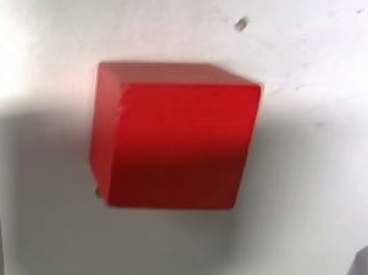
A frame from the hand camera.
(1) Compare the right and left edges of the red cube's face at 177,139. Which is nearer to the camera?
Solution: Left
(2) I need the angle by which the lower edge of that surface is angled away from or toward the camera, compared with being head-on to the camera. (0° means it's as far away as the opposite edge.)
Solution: Away by 16 deg
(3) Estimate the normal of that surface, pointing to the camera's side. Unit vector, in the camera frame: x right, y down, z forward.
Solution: [0.31, 0.27, -0.91]
